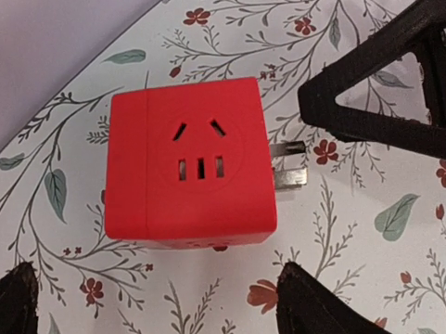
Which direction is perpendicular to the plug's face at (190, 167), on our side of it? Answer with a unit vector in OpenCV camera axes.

[-0.03, -0.30, -0.95]

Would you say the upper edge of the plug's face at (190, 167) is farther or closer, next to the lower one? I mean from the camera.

Farther

